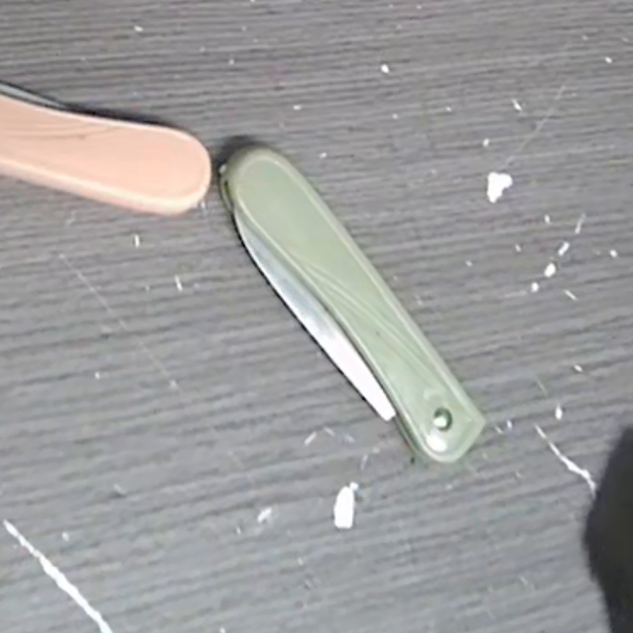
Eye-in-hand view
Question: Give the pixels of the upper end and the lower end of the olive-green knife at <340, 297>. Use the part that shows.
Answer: <232, 154> and <462, 456>

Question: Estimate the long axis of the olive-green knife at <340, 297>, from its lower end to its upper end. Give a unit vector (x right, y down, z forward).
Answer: [-0.60, -0.73, -0.33]

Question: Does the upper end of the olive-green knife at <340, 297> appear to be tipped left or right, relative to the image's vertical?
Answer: Left

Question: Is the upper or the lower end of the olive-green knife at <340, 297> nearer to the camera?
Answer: The upper end

